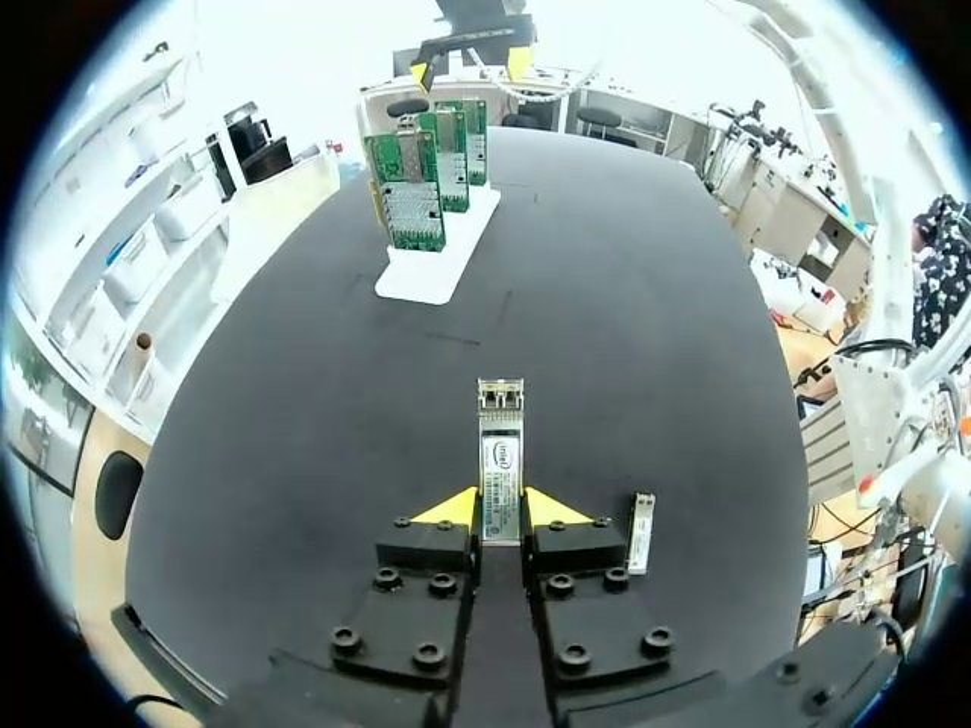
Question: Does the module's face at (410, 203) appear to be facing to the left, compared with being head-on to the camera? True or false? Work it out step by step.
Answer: Normal (right, down, forward): (-0.18, 0.81, -0.56)
Result: True

